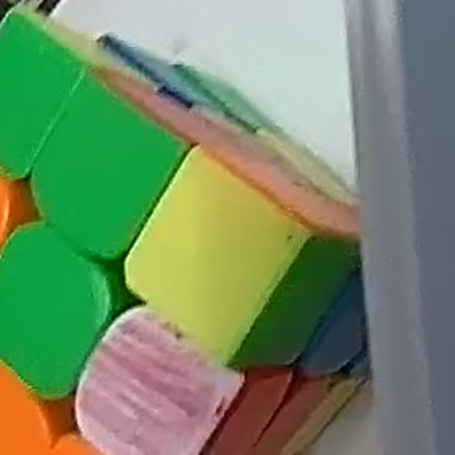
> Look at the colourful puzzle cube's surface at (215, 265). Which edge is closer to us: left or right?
the right edge
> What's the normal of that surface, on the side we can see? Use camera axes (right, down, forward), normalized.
[-0.44, -0.10, -0.89]
